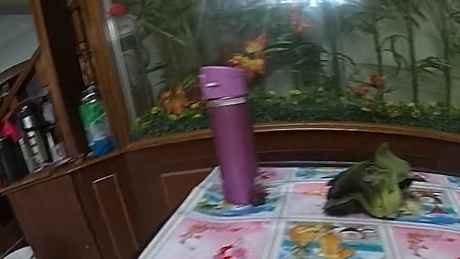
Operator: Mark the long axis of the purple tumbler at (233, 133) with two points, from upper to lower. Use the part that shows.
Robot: (222, 64) and (243, 203)
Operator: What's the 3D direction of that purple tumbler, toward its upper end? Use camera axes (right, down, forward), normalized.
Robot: x=-0.14, y=-0.98, z=-0.17
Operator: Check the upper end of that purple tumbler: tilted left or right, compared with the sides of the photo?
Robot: left
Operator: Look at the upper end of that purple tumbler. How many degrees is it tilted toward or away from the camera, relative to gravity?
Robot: toward the camera by 1 degree
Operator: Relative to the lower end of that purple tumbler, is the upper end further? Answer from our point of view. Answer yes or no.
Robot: no
